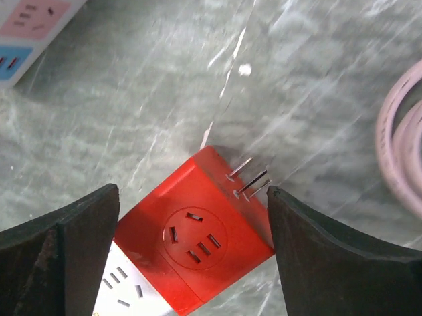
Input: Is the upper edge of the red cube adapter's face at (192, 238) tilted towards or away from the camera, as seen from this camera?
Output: towards
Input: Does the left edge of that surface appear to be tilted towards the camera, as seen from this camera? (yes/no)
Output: no
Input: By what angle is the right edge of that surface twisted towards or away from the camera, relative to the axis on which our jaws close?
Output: 10 deg towards
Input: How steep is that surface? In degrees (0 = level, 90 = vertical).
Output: 7 deg
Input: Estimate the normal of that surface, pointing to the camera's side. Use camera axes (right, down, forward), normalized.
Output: x=-0.15, y=0.20, z=-0.97
